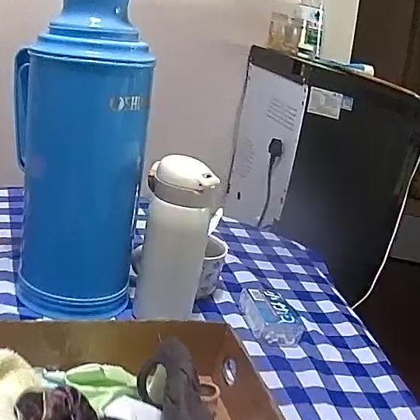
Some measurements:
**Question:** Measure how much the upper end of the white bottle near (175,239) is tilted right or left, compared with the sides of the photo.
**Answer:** 9° right

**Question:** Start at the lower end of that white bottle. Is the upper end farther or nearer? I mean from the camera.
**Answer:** nearer

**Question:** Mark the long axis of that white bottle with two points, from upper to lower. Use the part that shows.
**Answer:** (187,156) and (160,323)

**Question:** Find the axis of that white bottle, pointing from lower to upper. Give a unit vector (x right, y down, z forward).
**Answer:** [0.19, -0.93, -0.32]

